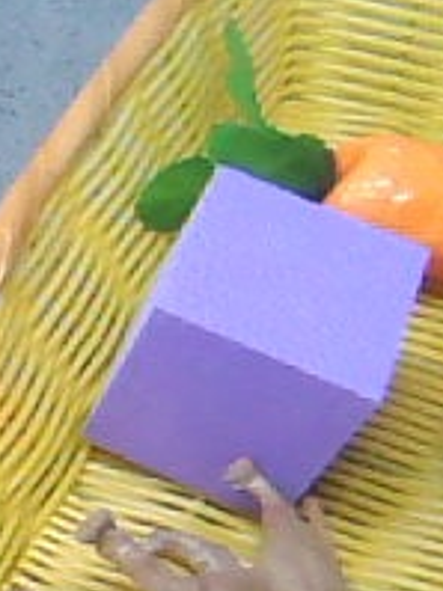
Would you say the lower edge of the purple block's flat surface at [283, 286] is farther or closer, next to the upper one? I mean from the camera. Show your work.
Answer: Normal (right, down, forward): x=0.37, y=-0.63, z=-0.69
Result: closer
